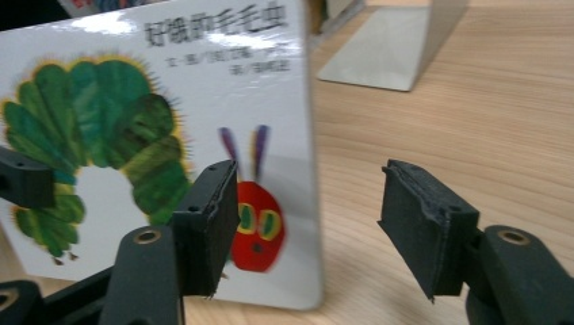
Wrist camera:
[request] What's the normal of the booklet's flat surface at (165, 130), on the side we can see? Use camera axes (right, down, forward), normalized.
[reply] x=-0.30, y=0.26, z=-0.92
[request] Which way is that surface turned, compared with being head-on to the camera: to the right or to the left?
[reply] Left.
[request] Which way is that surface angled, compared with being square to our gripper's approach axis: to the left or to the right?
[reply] Left.
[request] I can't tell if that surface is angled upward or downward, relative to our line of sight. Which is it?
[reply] Down.
